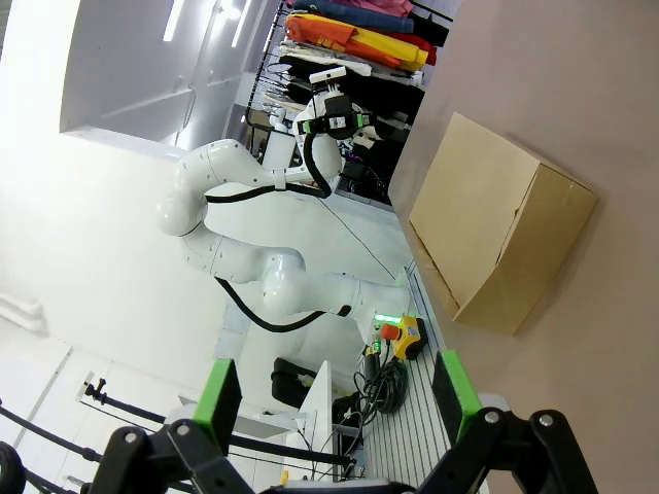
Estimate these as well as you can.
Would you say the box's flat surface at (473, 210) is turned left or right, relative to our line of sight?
Left

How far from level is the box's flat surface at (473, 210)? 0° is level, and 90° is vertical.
2 degrees

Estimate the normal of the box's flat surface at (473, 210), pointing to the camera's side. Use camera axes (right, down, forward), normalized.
[-0.96, -0.24, -0.15]

